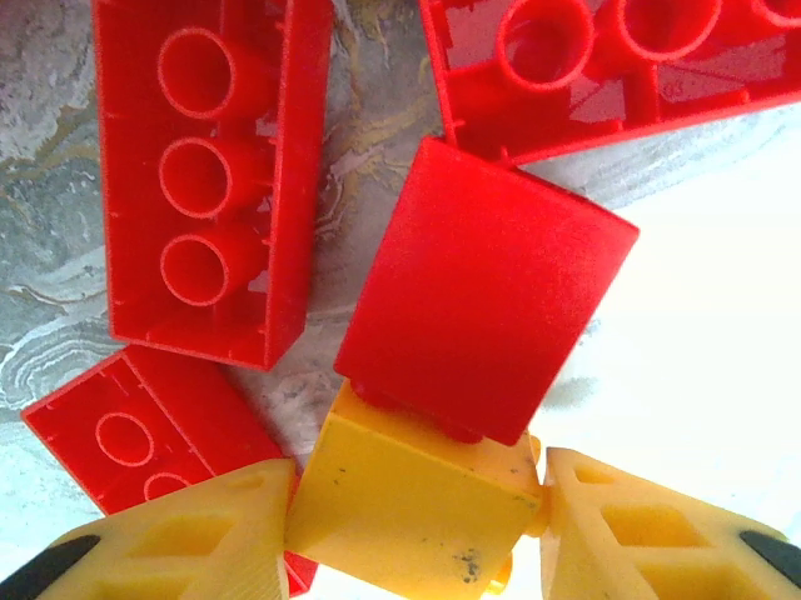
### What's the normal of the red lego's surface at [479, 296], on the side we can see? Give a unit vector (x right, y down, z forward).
x=-0.15, y=0.33, z=-0.93

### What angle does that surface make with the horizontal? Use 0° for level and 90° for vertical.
1°

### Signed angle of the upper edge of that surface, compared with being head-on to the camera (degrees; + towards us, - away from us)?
19

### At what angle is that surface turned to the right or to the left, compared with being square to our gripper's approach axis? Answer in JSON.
{"direction": "left", "degrees": 7}

